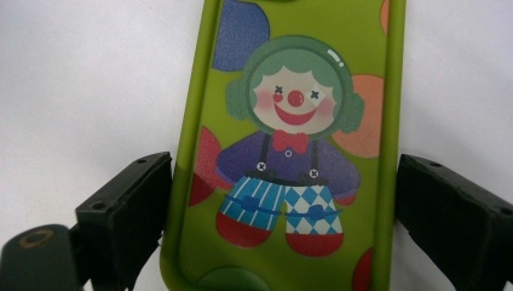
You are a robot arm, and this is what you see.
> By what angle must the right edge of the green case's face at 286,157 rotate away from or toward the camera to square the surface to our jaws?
turn it away from the camera by 1 degree
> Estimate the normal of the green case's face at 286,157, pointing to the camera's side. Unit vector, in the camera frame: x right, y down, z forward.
(-0.02, -0.15, -0.99)
